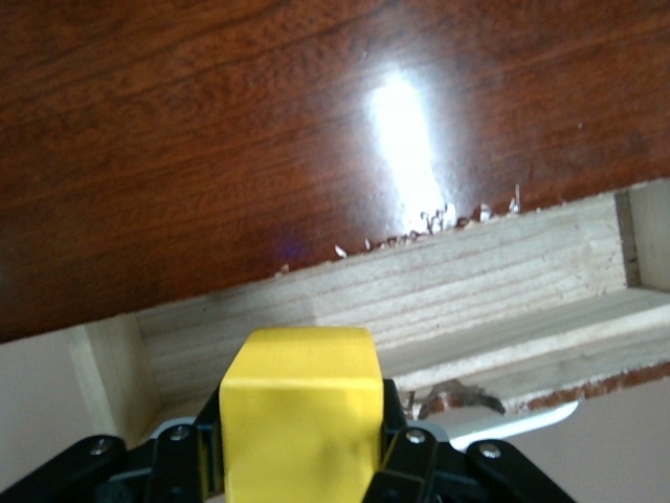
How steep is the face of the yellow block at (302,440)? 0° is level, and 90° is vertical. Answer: 3 degrees
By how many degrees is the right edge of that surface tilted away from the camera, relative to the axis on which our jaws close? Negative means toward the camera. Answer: 0
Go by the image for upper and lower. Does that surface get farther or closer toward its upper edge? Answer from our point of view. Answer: closer
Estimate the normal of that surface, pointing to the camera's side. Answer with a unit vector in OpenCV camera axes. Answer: (0.01, 0.10, -0.99)
